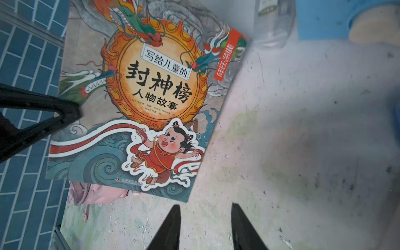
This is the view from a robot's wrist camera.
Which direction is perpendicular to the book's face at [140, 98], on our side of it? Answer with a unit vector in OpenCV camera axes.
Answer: (0.36, 0.30, -0.89)
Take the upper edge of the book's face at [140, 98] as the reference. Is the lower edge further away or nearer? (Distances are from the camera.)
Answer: Further away
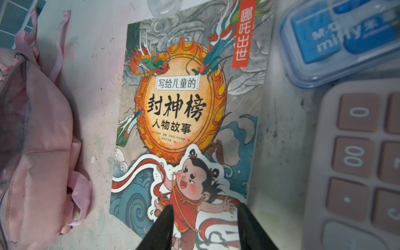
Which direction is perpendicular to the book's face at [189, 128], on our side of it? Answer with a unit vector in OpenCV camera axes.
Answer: (-0.49, -0.06, -0.87)
